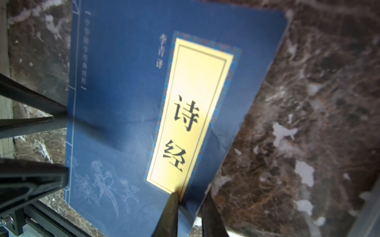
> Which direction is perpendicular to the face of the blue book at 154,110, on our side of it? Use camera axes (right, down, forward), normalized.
x=-0.30, y=0.18, z=-0.94
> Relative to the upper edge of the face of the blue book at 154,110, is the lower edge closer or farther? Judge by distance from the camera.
farther
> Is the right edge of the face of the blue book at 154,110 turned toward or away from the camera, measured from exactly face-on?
toward the camera
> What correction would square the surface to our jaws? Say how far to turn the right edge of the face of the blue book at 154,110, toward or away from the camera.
turn it away from the camera by 19 degrees
